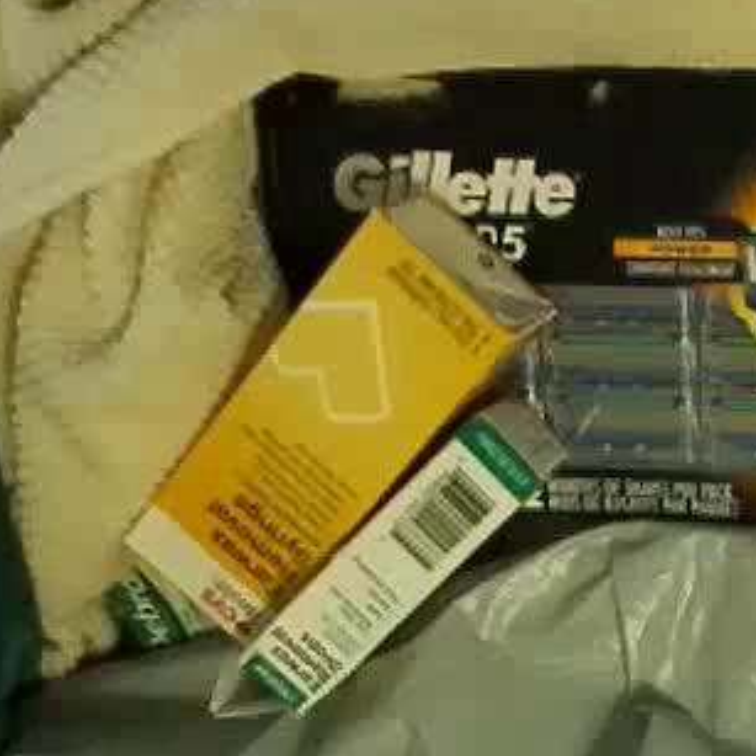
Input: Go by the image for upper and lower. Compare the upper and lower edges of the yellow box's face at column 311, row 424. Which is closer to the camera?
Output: upper
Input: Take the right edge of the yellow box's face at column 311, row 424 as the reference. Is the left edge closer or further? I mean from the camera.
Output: further
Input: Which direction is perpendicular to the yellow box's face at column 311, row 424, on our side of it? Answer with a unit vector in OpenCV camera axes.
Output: x=-0.37, y=0.20, z=-0.91
